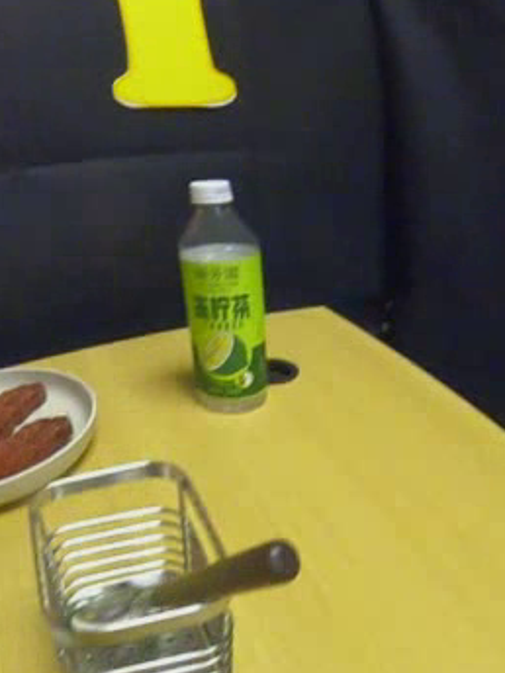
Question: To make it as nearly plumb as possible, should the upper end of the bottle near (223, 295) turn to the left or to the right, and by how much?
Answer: turn it 5° left

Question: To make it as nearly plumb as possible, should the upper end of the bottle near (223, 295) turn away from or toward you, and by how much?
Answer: turn it 10° toward me

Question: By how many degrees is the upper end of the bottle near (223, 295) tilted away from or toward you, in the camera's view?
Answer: 8° toward

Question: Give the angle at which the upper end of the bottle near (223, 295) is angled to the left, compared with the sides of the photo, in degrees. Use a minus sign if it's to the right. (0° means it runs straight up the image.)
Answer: 5

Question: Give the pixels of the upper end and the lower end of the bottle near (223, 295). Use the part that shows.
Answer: (210, 180) and (230, 411)

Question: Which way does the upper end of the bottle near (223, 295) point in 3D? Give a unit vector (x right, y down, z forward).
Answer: (-0.03, -0.98, -0.21)

